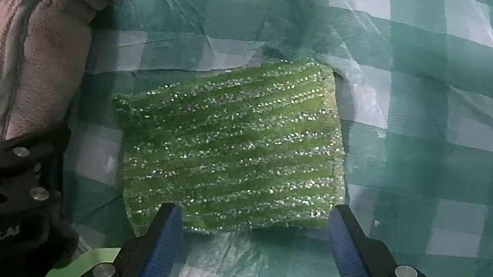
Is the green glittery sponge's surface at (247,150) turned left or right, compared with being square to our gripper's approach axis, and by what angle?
Left by 3°

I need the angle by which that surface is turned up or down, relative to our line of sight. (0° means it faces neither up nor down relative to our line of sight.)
0°

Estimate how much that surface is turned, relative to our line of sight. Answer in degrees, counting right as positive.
-4

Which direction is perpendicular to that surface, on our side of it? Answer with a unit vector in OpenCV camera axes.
x=-0.07, y=-0.04, z=-1.00

